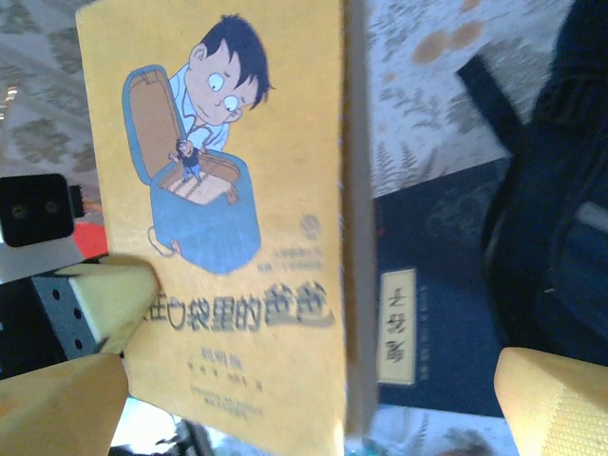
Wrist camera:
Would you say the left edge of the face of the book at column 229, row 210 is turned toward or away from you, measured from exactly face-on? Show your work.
Normal (right, down, forward): (-0.48, 0.13, -0.87)
Result: Away from me
